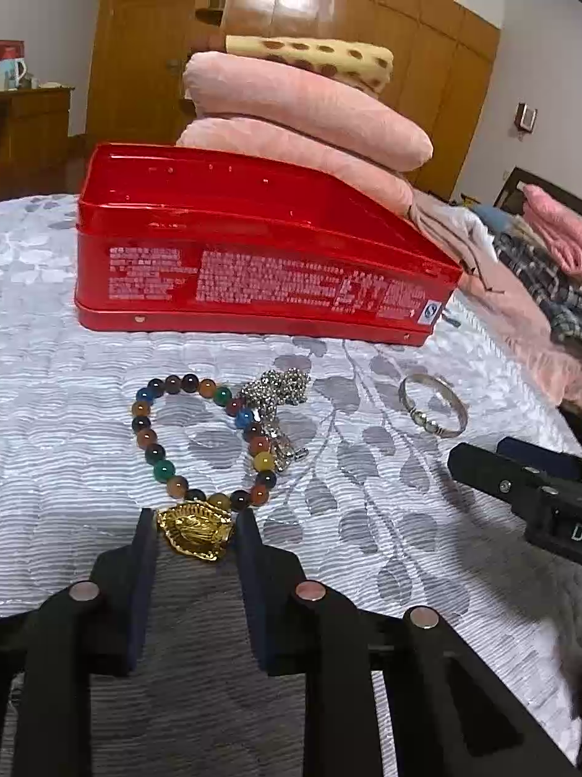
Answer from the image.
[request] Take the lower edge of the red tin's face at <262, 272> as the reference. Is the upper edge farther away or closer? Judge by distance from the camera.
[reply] Closer.
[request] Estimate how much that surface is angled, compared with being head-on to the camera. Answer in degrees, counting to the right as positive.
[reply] 20
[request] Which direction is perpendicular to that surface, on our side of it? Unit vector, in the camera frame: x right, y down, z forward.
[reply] (0.34, 0.70, -0.63)
